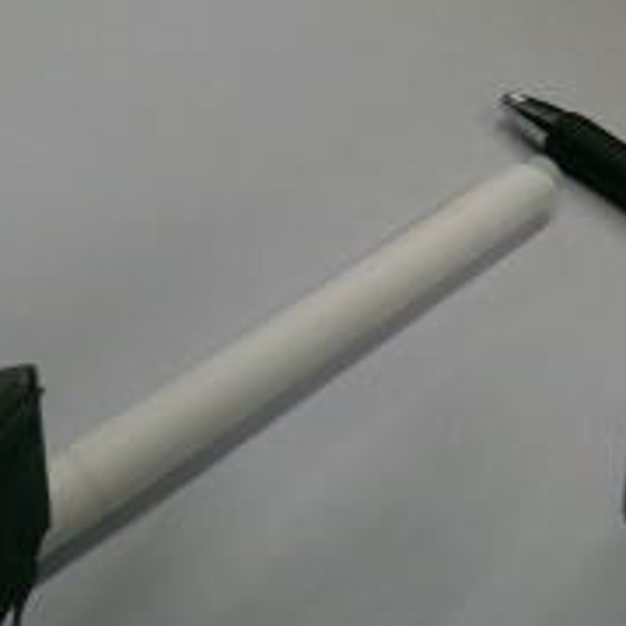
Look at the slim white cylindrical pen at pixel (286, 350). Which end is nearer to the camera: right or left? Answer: Left
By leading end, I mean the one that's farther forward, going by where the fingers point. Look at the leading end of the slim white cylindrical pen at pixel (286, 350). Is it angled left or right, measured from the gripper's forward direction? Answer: Right
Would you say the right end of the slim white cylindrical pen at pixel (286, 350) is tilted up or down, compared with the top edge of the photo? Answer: Up
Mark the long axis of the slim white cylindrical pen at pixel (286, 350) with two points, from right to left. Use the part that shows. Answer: (556, 168) and (25, 526)
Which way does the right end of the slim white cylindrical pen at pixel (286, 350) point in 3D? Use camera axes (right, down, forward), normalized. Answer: [0.74, -0.49, 0.46]
